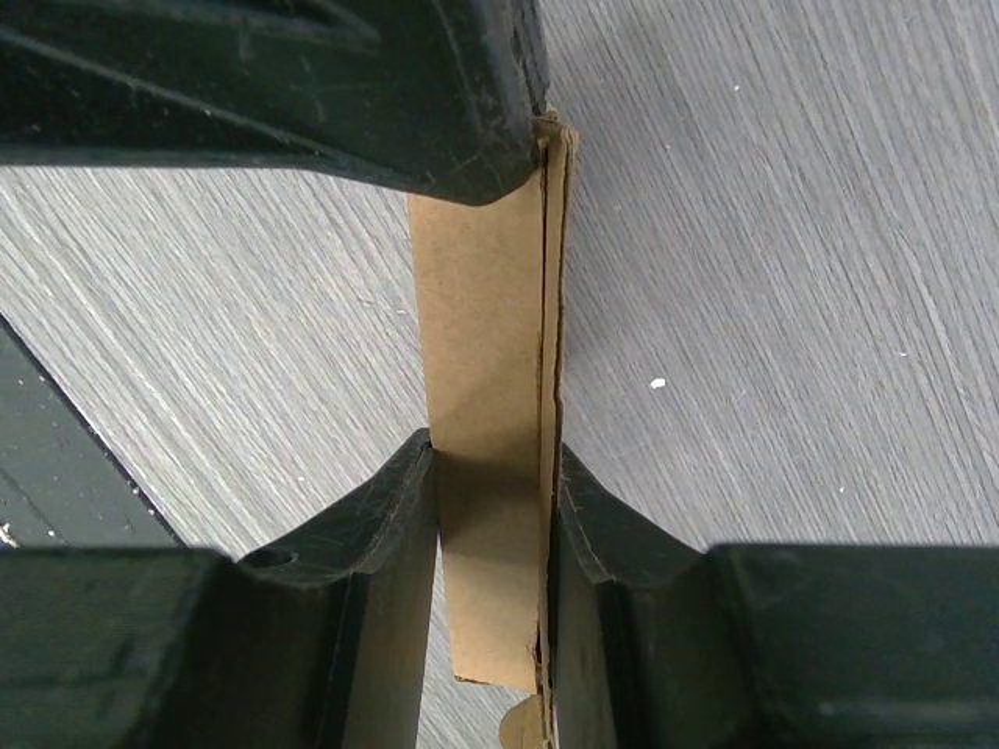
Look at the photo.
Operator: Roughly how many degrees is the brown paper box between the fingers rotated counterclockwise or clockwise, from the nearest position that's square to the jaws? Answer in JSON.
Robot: {"direction": "CCW", "degrees": 1}
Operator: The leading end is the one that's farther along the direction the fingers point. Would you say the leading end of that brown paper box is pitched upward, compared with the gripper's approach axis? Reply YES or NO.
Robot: YES
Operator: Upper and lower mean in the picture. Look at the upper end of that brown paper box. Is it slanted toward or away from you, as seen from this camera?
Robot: Toward
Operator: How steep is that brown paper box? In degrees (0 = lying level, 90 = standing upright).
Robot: 5°
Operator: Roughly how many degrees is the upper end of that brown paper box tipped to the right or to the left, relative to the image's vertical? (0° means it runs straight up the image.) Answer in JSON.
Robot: {"direction": "none", "degrees": 0}
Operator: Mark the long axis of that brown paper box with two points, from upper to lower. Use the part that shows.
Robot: 493,118 and 497,692
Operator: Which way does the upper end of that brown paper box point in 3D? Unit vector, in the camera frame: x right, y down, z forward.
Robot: x=-0.01, y=-0.92, z=-0.39
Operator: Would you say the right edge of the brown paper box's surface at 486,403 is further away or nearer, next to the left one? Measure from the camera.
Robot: Nearer
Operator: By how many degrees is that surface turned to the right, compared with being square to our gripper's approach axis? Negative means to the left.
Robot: -13
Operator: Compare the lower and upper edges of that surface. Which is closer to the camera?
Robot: The upper edge
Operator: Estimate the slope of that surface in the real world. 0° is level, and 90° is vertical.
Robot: 11°
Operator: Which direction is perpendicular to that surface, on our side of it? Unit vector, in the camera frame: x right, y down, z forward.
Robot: x=-0.21, y=0.38, z=-0.90
